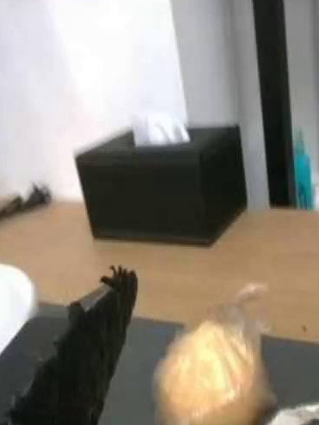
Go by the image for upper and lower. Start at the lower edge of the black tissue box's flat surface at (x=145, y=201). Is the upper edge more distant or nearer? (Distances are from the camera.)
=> nearer
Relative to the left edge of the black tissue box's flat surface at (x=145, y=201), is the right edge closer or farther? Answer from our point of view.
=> closer
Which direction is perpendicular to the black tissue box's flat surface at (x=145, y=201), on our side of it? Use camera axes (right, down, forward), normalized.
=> [-0.54, 0.38, -0.75]
